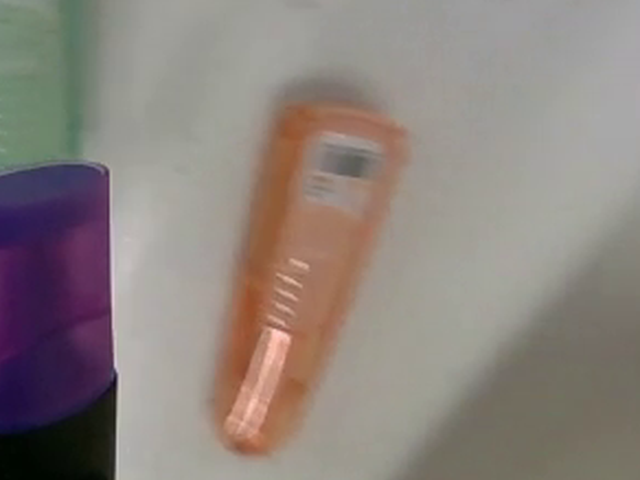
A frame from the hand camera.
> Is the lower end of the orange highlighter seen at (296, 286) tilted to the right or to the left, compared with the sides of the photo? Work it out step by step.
Ends: lower (238, 451); upper (357, 109)
Result: Left
